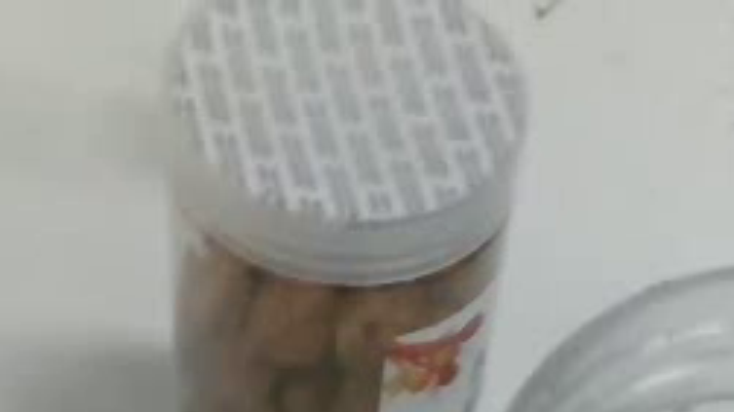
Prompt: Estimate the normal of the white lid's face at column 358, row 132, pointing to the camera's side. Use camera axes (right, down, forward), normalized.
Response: [0.05, -0.70, -0.71]

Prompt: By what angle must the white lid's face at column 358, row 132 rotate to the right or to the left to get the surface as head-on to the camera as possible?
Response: turn it to the left by 4 deg

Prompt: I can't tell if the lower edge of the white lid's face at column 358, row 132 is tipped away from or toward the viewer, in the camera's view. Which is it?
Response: toward the viewer

